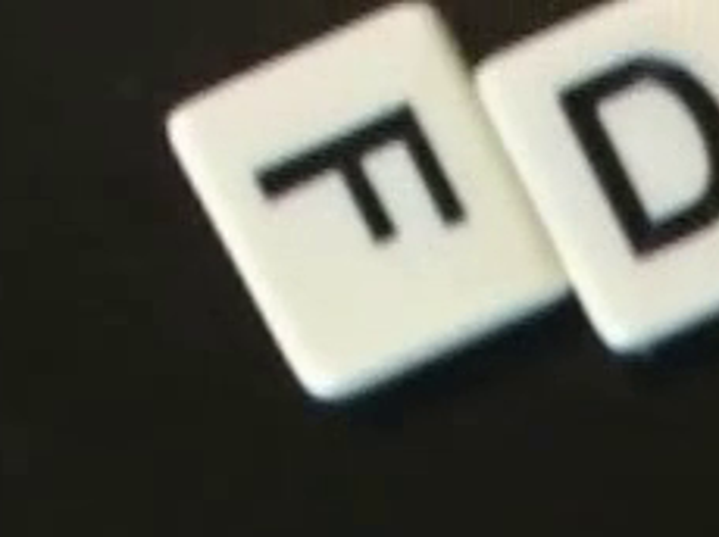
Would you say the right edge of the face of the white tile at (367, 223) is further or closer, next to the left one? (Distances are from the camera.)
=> Closer.
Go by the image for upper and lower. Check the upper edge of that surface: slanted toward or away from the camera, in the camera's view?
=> Away from the camera.
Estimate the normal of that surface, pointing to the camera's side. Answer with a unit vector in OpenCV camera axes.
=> (-0.33, -0.14, -0.93)
